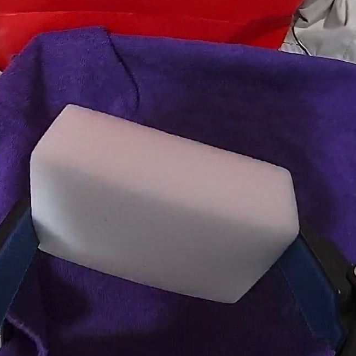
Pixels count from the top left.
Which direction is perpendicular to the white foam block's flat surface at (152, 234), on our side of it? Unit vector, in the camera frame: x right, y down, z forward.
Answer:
[-0.09, 0.59, -0.80]
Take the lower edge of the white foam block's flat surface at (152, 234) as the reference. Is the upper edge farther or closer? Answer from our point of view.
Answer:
closer
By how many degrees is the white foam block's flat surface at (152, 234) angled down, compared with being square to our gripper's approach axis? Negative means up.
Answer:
11
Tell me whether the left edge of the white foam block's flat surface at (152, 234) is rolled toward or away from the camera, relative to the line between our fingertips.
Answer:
away
